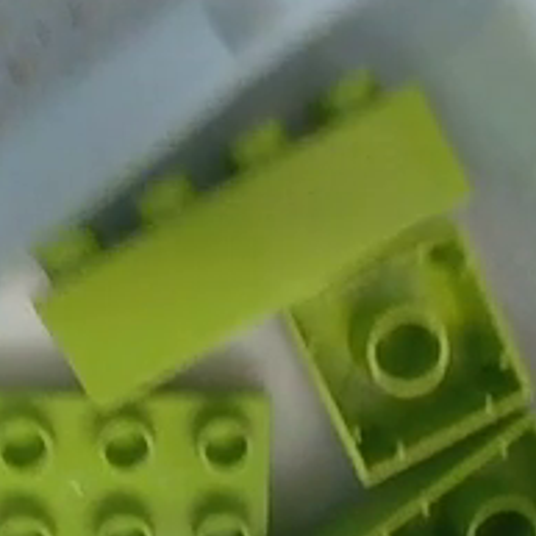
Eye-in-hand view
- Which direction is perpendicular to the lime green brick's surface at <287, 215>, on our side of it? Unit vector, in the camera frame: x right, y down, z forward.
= [0.02, 0.09, -1.00]
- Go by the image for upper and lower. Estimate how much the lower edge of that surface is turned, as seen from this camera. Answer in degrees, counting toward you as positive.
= -3
